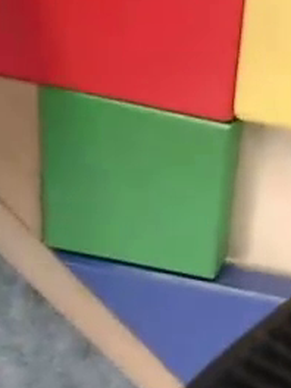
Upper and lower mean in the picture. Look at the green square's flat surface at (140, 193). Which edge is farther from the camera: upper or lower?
Lower
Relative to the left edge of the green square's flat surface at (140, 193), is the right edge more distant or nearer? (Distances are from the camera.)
Nearer
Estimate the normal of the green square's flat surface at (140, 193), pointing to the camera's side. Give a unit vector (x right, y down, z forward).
x=-0.38, y=0.45, z=-0.81
